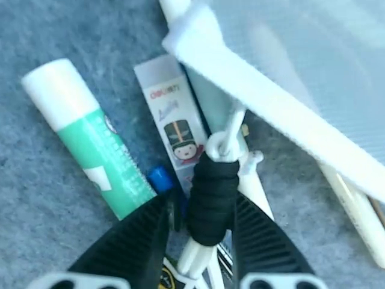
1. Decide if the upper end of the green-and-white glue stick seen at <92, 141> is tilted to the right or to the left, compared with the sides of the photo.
left
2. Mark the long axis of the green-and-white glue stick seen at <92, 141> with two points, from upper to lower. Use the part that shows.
<38, 67> and <139, 206>
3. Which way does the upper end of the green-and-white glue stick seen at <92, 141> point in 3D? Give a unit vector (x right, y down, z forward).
[-0.50, -0.83, -0.26]
